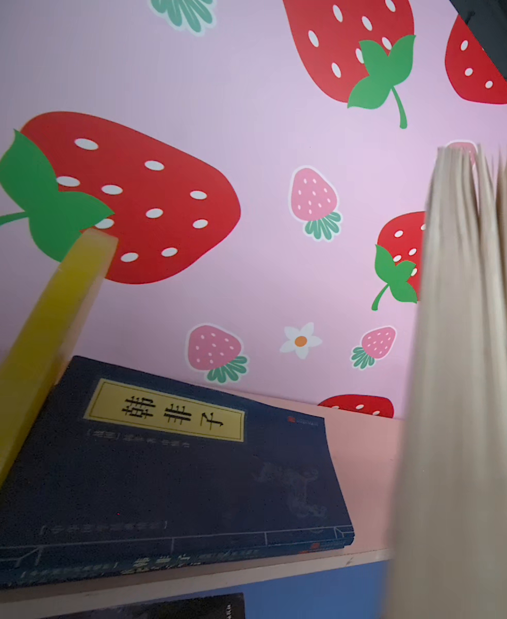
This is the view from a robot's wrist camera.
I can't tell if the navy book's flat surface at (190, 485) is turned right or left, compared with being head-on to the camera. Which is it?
Right.
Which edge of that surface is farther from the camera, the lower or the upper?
The upper edge.
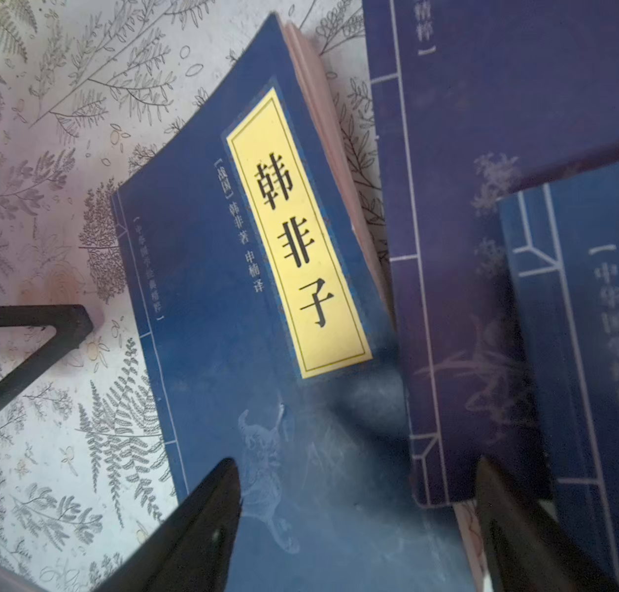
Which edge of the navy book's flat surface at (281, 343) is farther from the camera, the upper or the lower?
The lower edge.
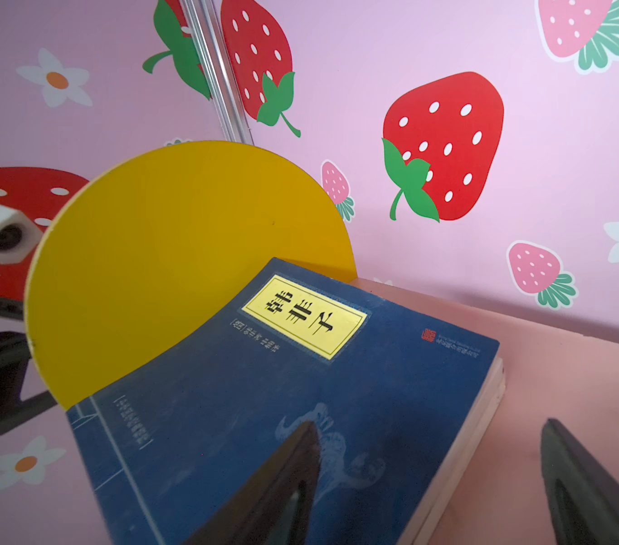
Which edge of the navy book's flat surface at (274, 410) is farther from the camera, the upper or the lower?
The upper edge.
